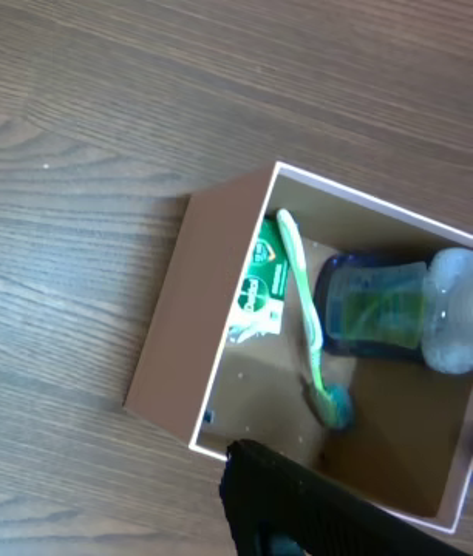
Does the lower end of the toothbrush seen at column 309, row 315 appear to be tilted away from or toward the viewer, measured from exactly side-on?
away
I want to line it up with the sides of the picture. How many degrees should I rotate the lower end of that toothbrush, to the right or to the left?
turn it 13° left
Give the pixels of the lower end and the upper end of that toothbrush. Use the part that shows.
column 334, row 430 and column 285, row 208
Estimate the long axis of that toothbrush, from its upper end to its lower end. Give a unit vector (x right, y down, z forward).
x=0.21, y=0.92, z=0.32
